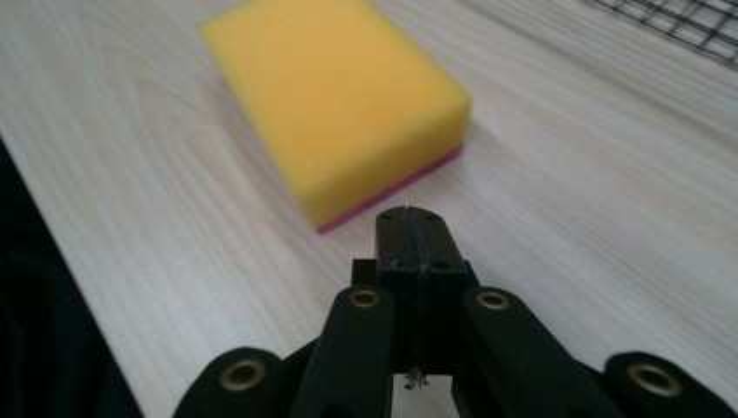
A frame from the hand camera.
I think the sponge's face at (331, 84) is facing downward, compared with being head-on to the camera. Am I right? No.
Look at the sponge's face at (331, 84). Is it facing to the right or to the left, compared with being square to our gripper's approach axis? Left.
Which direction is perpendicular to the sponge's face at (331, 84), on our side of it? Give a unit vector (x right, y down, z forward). (-0.11, -0.45, -0.89)
